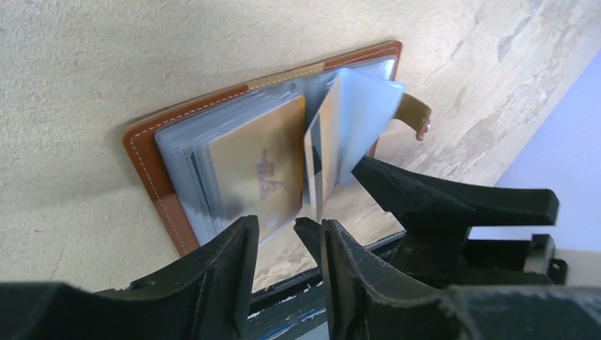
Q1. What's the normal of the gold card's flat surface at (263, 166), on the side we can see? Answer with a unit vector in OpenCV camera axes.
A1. x=0.74, y=0.45, z=-0.49

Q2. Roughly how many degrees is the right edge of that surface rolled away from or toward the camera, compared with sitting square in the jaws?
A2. away by 48°

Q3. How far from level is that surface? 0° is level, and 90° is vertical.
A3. 13°

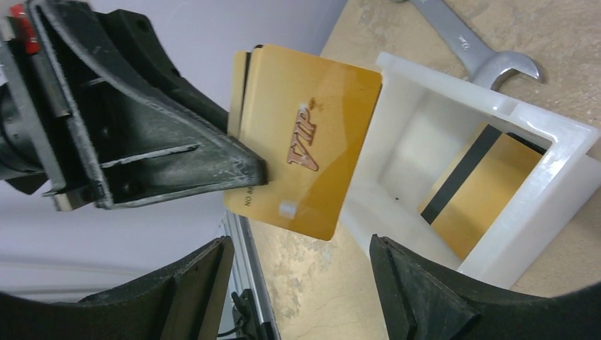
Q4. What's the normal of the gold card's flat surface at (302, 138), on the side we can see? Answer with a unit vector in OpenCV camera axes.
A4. x=-0.22, y=0.29, z=-0.93

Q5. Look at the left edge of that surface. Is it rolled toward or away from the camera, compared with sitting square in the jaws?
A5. away

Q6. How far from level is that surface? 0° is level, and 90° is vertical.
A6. 52°

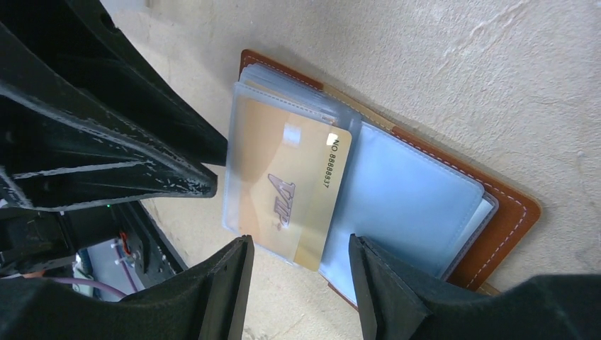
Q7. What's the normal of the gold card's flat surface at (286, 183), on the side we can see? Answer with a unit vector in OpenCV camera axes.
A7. x=-0.48, y=0.34, z=-0.81

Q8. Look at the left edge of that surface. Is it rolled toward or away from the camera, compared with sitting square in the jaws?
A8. away

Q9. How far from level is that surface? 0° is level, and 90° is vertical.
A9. 16°

